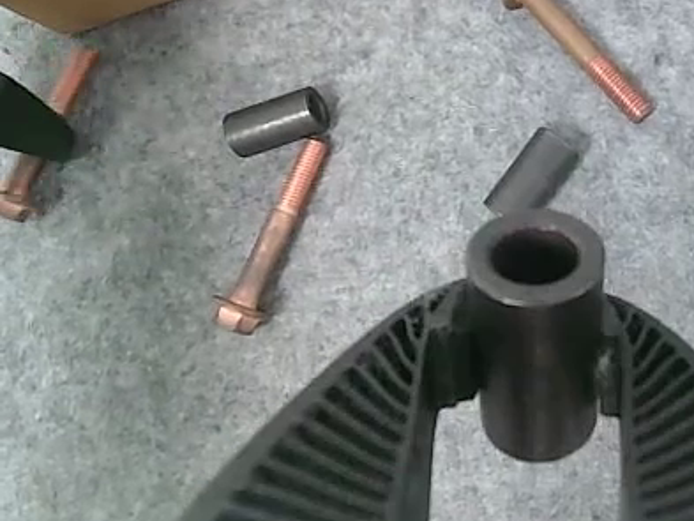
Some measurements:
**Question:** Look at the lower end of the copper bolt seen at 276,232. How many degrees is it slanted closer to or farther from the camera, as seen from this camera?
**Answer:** 3° closer to the camera

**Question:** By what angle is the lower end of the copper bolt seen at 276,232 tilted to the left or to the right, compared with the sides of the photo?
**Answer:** 25° to the left

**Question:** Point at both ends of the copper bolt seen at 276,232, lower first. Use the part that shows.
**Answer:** 230,330 and 320,139

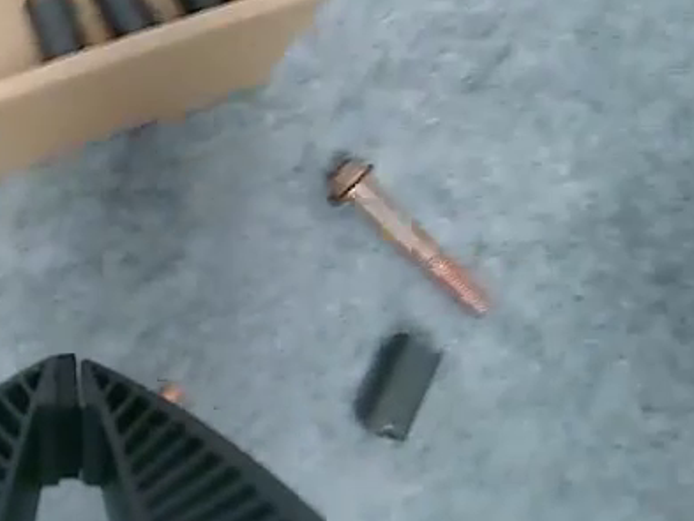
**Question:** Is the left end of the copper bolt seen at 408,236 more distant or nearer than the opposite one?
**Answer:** nearer

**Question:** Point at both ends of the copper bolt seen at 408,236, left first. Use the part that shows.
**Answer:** 334,165 and 486,311

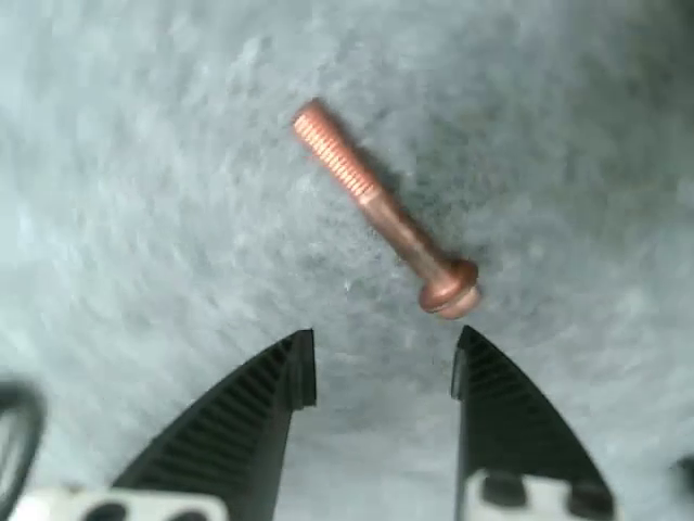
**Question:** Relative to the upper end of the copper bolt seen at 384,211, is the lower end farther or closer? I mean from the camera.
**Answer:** farther

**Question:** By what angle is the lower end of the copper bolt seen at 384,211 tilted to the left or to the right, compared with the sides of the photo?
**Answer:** 40° to the right

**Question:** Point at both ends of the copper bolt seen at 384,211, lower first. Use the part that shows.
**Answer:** 467,312 and 300,109

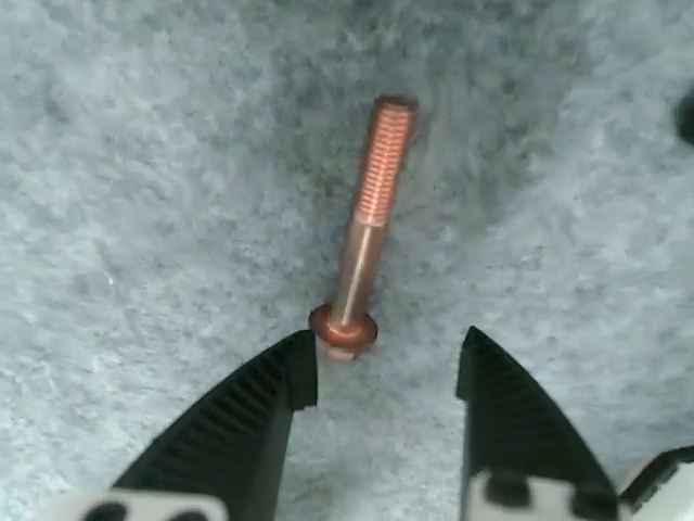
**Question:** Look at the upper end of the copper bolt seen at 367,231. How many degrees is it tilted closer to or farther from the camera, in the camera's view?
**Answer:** 30° closer to the camera

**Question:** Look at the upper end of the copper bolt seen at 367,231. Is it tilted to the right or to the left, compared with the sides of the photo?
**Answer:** to the right

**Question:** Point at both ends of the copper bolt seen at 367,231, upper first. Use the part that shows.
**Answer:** 398,99 and 336,359

